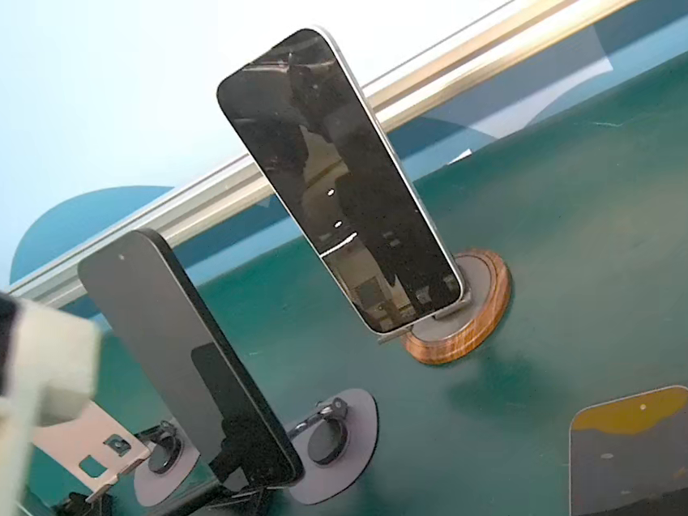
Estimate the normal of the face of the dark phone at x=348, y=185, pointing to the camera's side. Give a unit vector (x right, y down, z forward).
x=-0.34, y=0.37, z=-0.86
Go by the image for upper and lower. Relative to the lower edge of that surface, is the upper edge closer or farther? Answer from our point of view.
Closer
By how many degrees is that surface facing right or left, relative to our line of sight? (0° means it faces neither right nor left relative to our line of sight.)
21 degrees left
